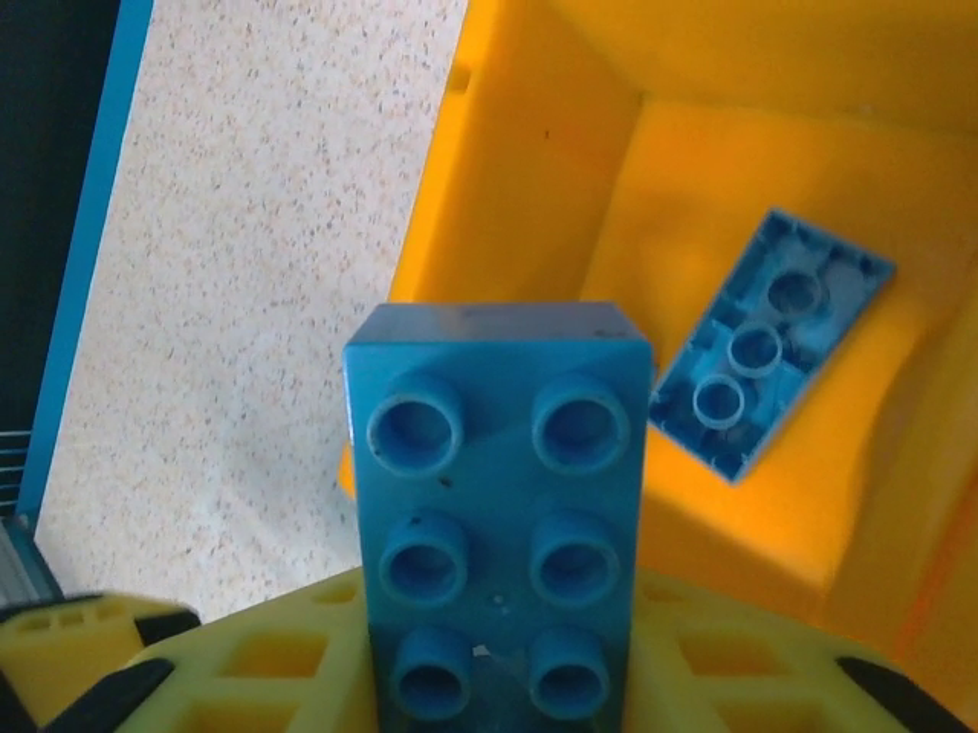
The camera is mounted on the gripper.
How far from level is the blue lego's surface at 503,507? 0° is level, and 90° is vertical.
38°.

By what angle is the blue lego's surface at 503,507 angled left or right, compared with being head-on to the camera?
0°.

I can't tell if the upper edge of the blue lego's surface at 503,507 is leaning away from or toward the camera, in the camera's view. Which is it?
Toward the camera.

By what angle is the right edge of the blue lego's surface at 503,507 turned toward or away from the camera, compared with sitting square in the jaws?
Toward the camera by 1°.

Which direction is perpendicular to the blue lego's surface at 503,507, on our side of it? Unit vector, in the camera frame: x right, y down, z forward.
[-0.02, 0.25, -0.97]

